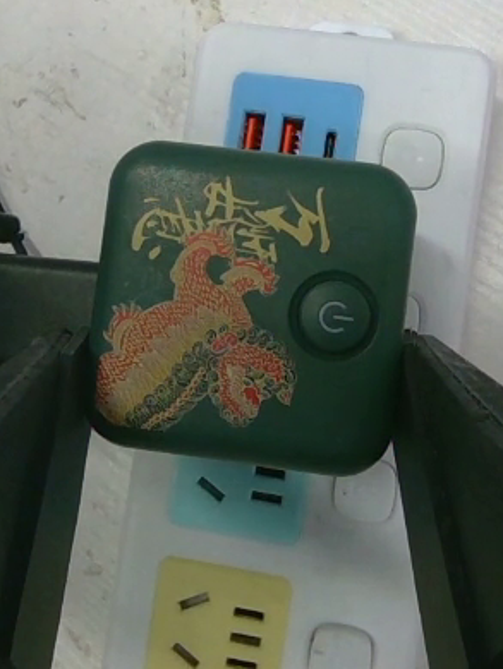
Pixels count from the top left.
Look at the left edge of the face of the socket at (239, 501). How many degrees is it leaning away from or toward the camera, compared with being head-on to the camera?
Away by 10 degrees
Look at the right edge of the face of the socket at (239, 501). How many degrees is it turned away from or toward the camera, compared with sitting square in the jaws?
Toward by 8 degrees
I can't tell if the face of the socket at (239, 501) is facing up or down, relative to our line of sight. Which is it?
Down
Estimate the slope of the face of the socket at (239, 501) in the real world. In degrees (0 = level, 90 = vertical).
10 degrees
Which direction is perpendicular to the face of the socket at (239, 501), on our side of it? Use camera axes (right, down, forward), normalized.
[-0.15, 0.13, -0.98]
